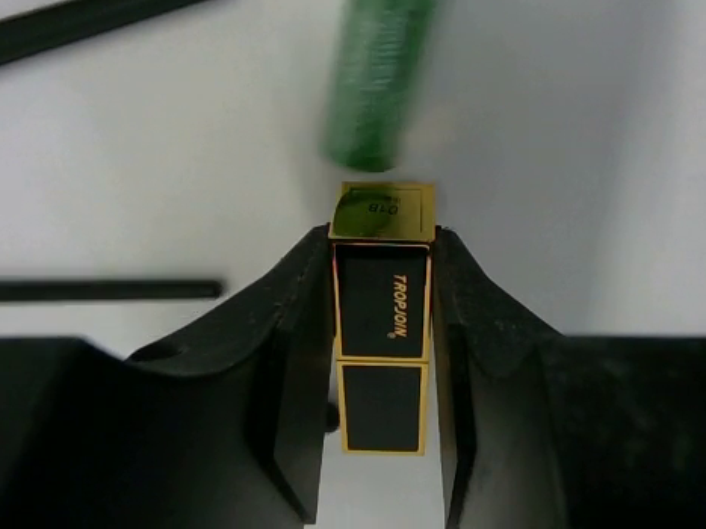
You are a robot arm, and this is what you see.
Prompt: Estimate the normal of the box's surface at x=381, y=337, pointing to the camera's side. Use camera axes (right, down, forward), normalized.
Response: x=-0.12, y=0.62, z=-0.77

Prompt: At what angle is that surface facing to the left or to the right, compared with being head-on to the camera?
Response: to the left by 7 degrees

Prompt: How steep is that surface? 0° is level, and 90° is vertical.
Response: 2 degrees

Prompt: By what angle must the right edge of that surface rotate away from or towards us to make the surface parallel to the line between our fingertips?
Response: turn it away from us by 3 degrees

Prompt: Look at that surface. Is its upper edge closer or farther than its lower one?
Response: closer

